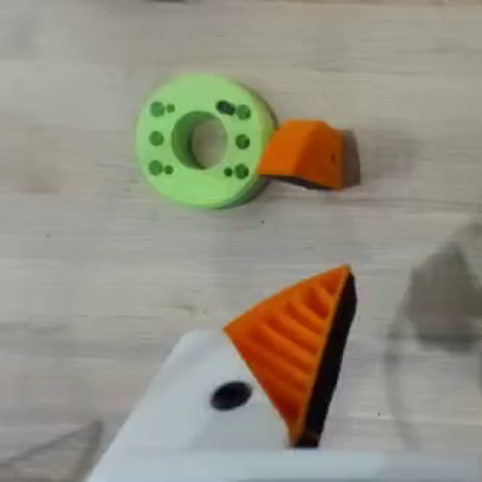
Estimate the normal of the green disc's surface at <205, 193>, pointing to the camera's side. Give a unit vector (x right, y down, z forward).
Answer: [-0.44, 0.01, -0.90]
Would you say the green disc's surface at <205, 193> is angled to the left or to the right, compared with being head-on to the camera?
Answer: left
